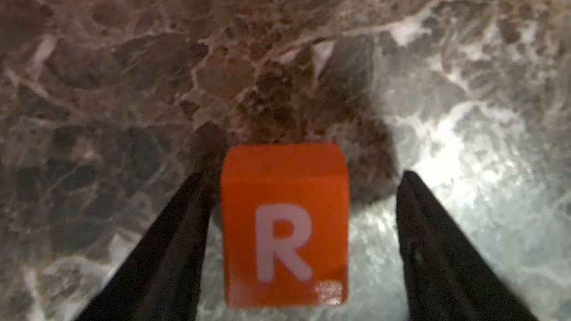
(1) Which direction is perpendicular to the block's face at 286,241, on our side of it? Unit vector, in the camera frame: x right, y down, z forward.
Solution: x=-0.01, y=0.47, z=-0.88
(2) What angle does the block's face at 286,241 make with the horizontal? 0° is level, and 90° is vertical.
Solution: 2 degrees
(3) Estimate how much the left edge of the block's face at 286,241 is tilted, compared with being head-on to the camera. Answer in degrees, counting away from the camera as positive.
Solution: 0
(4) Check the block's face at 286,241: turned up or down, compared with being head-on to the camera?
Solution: down
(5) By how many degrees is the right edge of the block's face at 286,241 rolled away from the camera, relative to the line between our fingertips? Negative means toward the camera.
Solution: 2
